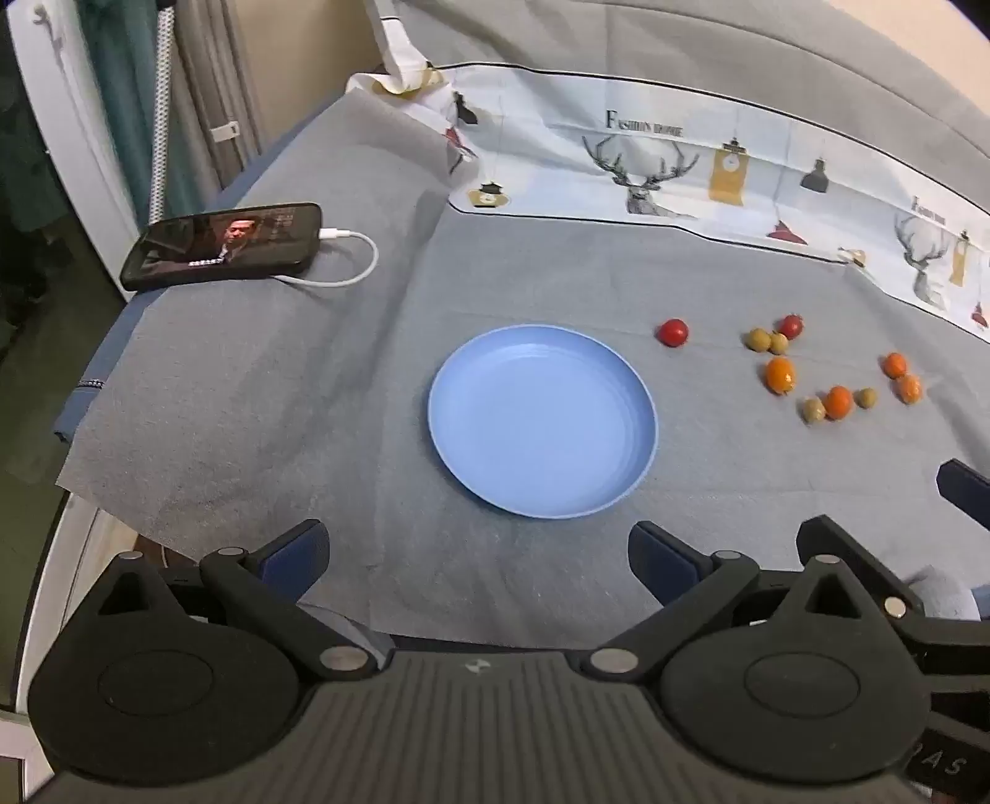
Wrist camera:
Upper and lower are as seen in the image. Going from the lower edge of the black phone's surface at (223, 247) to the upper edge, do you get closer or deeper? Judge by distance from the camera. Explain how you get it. Normal (right, down, forward): [0.18, -0.53, -0.83]
Result: deeper
